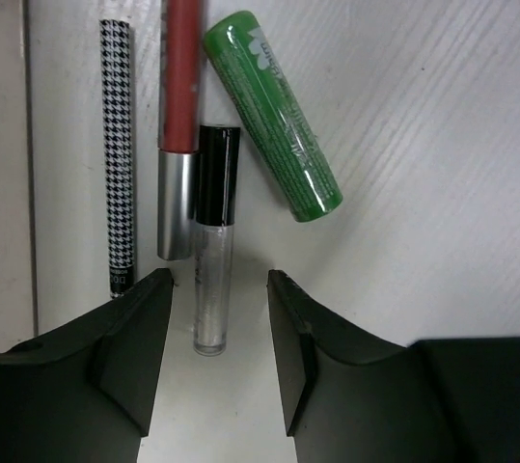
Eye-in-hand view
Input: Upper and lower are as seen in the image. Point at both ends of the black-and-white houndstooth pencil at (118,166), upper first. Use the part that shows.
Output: (114,20) and (123,296)
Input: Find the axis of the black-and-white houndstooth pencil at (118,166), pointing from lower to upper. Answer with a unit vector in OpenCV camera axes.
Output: (0.08, -0.95, -0.30)
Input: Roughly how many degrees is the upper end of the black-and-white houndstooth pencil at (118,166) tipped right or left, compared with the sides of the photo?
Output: Left by 2°
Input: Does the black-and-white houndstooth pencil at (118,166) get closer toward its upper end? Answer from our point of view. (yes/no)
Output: Yes
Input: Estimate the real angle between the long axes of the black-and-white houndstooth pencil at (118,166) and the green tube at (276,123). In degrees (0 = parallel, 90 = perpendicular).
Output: 34°
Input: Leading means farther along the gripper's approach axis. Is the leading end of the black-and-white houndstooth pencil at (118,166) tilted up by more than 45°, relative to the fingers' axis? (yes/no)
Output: Yes
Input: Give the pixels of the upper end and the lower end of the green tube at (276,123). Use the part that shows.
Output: (222,20) and (324,215)
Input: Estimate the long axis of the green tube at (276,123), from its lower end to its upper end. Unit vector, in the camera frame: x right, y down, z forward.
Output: (-0.48, -0.81, -0.35)
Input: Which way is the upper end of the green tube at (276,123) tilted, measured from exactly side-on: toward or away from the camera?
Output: Toward the camera
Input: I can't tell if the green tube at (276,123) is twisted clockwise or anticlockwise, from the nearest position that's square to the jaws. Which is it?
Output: Anticlockwise
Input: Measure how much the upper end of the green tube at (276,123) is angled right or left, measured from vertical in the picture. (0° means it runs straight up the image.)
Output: Left by 27°
